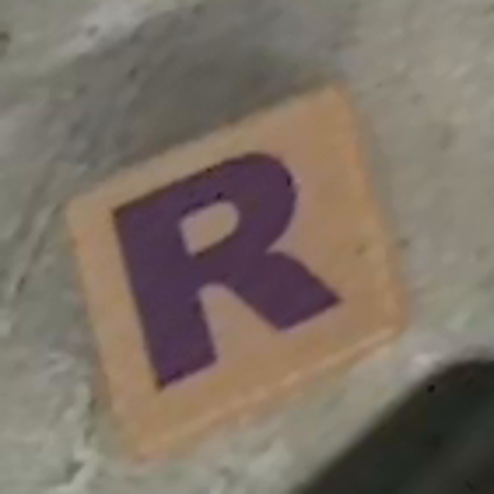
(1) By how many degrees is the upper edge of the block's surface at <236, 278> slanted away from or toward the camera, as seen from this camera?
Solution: 0 degrees
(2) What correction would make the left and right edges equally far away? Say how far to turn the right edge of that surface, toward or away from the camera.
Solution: Turn it away from the camera by 6 degrees
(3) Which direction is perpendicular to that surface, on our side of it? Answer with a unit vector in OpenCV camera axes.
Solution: (-0.10, -0.01, -0.99)
